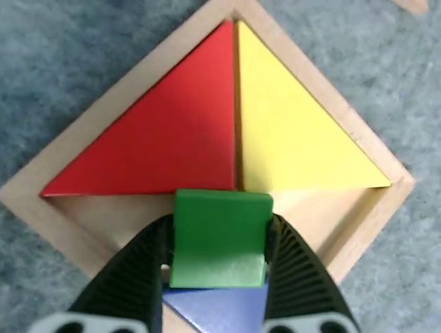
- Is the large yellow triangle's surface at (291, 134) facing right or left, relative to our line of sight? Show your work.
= Normal (right, down, forward): x=0.23, y=0.00, z=-0.97
Result: Right.
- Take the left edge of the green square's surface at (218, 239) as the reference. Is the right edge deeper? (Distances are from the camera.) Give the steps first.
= Normal (right, down, forward): x=0.15, y=0.06, z=-0.99
Result: Yes.
